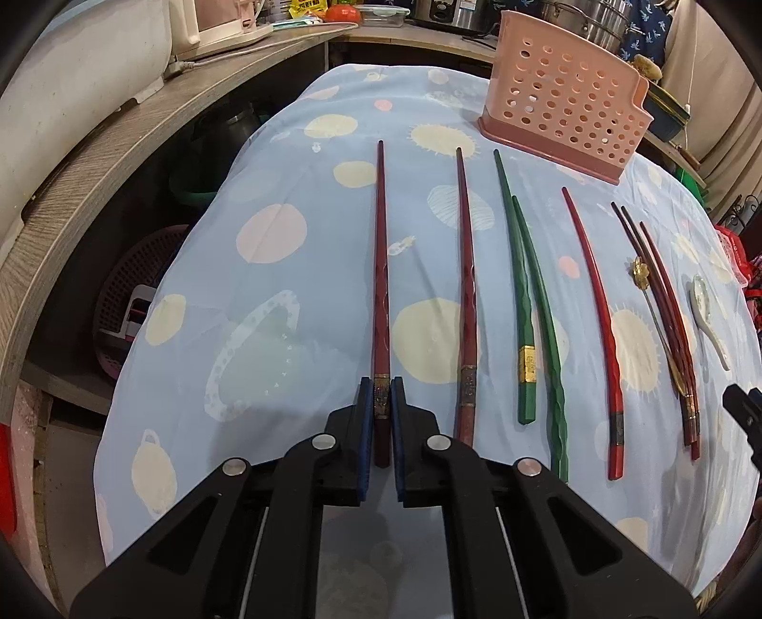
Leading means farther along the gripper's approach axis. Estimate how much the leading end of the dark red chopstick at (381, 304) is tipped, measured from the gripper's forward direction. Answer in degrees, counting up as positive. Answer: 45
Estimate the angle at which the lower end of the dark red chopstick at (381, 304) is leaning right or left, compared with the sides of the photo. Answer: 0 degrees
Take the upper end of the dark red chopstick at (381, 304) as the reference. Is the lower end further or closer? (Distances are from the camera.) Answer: Closer
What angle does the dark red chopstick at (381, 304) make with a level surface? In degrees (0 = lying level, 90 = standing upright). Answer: 1 degree
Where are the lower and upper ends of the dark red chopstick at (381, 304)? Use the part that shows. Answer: (381, 467) and (380, 141)
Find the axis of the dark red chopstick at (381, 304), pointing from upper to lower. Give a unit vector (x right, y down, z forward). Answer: [0.00, 0.87, -0.49]
